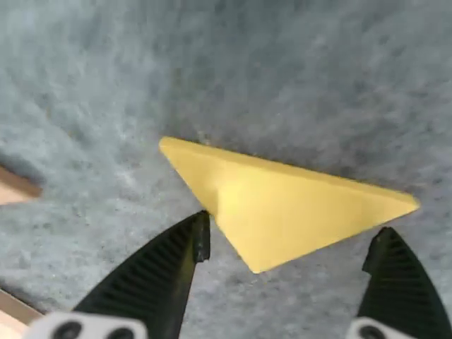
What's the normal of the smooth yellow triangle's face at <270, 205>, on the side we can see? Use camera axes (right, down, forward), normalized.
[-0.13, 0.49, -0.86]
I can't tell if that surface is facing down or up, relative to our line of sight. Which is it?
Down
